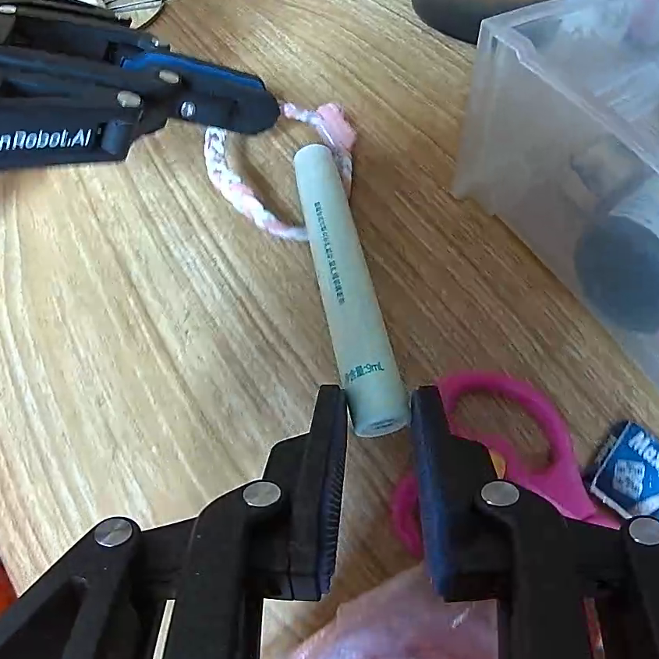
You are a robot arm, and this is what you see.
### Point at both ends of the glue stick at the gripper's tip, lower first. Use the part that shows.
x=384, y=435 and x=311, y=144

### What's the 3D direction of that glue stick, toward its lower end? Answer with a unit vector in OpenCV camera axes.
x=0.18, y=0.84, z=-0.50

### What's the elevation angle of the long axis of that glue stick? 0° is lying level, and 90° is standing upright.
7 degrees

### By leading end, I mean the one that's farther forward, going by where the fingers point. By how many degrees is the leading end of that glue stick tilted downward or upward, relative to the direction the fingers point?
up by 40 degrees

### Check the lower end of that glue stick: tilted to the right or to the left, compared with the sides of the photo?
right

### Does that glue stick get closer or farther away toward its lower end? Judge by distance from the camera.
closer

